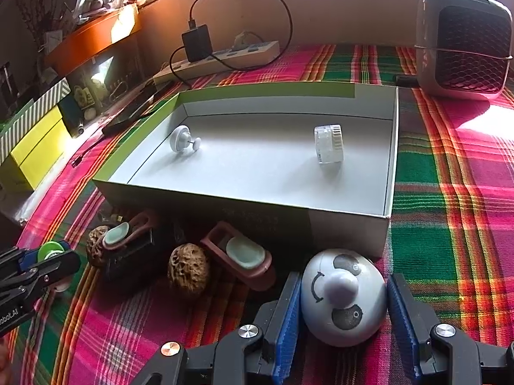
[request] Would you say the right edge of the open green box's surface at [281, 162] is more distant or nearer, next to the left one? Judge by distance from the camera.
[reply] Nearer
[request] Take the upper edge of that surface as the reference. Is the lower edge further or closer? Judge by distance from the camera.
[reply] Closer
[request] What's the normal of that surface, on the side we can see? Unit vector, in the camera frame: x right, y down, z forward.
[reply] (-0.26, -0.68, -0.69)
